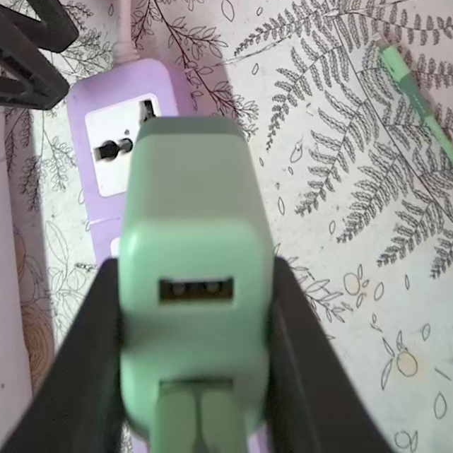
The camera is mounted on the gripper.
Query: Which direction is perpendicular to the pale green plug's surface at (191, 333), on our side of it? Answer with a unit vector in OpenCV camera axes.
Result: [0.08, 0.49, -0.87]
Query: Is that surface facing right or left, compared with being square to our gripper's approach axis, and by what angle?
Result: right by 1°
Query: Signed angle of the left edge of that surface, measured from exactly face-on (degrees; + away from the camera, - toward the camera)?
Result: -1
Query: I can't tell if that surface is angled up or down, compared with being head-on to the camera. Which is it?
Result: down
